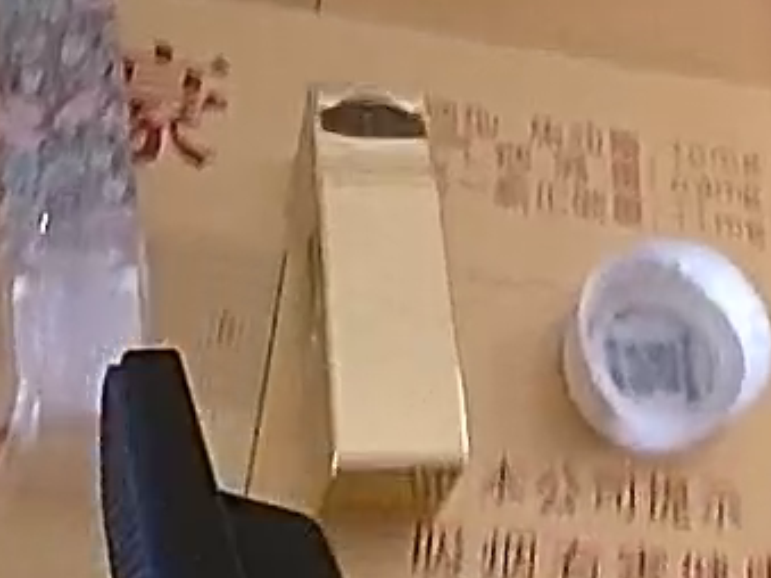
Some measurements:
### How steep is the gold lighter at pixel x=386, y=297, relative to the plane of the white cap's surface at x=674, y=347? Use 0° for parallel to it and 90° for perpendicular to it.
1°.

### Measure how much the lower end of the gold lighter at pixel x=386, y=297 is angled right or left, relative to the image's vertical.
Right by 7°.

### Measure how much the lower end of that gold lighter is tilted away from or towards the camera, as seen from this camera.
Towards the camera by 29°.

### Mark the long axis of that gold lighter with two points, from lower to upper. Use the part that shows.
x=408, y=510 and x=359, y=84

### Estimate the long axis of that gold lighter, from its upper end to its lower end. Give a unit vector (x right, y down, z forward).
x=0.11, y=0.87, z=-0.48

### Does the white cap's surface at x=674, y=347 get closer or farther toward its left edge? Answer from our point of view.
Closer.

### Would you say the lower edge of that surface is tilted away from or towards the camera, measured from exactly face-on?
Towards the camera.

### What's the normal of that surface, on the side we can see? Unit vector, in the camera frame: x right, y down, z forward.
x=0.10, y=-0.48, z=-0.87

